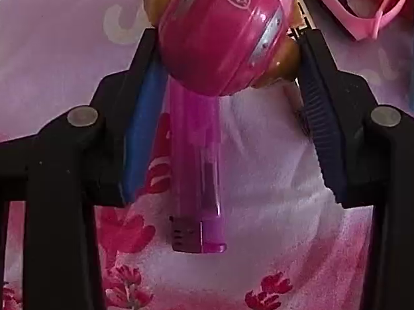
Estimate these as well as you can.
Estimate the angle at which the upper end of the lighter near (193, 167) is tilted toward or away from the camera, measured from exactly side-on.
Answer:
Away by 2°.
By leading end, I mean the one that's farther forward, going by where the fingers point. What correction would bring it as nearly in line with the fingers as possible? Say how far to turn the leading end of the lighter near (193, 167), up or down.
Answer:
Turn it down by 40°.
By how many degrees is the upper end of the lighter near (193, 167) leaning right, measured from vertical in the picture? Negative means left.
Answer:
-1
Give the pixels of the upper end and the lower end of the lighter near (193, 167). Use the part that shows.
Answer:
(192, 79) and (196, 254)
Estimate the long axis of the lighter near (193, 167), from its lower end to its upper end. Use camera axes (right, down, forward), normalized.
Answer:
[-0.02, -1.00, 0.06]
